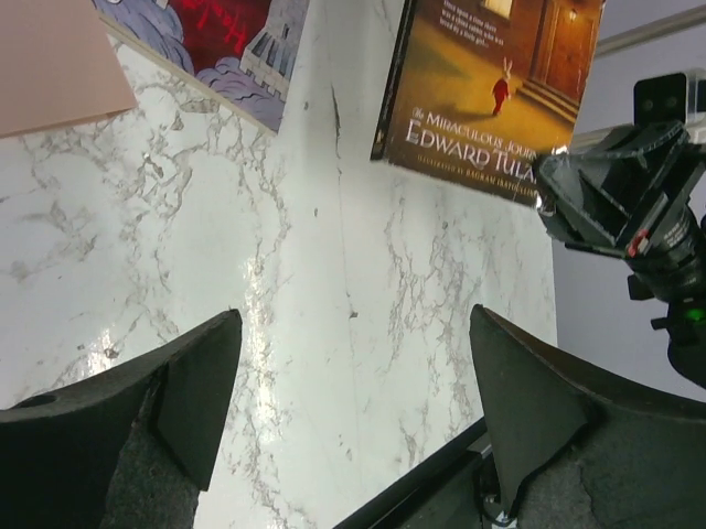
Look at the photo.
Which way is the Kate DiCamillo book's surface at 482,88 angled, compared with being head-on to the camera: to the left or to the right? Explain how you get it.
Normal (right, down, forward): [0.33, 0.12, -0.94]
Result: right
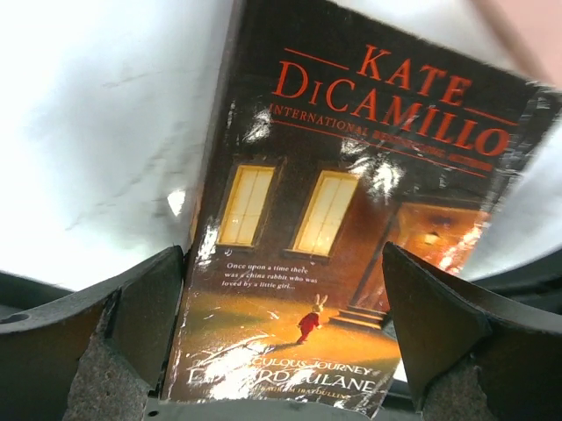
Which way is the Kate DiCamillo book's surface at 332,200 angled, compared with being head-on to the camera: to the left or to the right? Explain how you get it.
Normal (right, down, forward): [0.16, 0.44, -0.88]
Result: right
